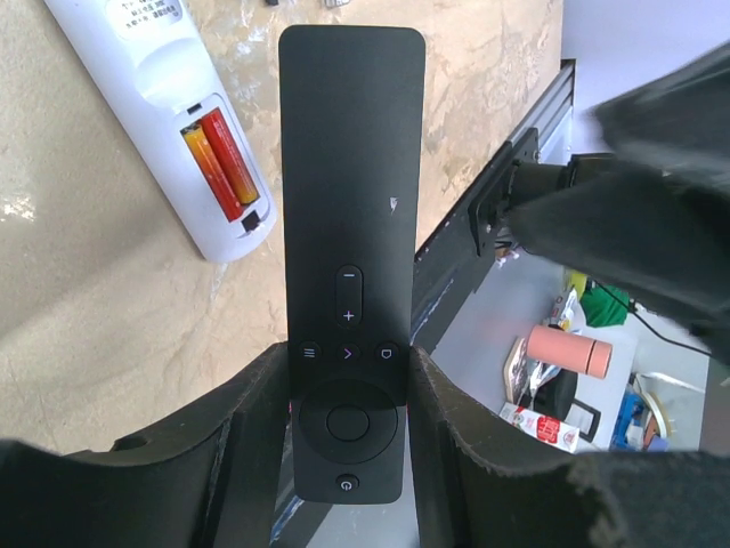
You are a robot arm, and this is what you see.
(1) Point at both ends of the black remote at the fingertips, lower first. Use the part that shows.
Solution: [342, 503] and [352, 26]
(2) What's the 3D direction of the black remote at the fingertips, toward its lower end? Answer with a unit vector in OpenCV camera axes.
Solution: [-0.03, 0.96, 0.28]
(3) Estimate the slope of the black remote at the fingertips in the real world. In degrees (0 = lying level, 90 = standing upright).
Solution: 0 degrees
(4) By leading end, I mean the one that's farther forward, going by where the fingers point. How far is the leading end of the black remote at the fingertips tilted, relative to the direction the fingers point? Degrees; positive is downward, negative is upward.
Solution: -59
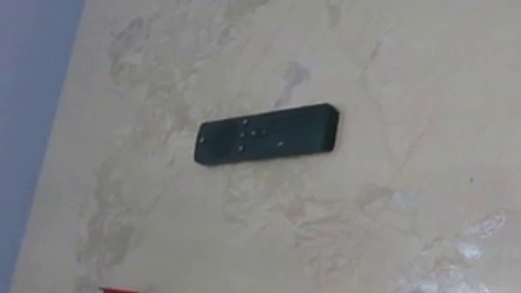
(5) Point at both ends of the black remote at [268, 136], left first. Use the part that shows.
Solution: [191, 148] and [341, 124]
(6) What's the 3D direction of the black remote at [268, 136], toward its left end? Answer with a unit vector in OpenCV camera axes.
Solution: [-0.69, 0.14, 0.71]
